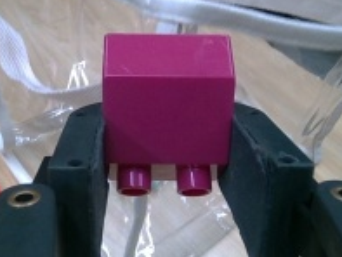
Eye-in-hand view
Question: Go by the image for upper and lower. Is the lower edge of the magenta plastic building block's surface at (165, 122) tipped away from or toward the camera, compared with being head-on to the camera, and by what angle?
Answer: 15° away.

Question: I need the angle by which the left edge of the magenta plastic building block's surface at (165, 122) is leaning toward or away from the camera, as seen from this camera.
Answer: 4° toward.

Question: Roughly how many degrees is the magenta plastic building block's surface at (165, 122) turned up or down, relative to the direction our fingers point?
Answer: 6° up.

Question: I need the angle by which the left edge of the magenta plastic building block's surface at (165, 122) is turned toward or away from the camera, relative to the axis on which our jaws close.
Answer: 1° away.

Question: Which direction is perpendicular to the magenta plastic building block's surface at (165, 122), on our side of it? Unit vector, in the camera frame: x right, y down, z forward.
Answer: [0.08, 0.27, -0.96]

